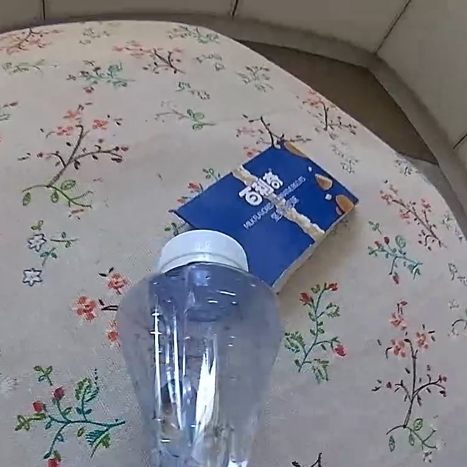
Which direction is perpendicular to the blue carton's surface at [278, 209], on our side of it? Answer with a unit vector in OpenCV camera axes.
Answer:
(0.27, -0.56, -0.78)
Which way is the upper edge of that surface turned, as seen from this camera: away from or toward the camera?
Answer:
Away.
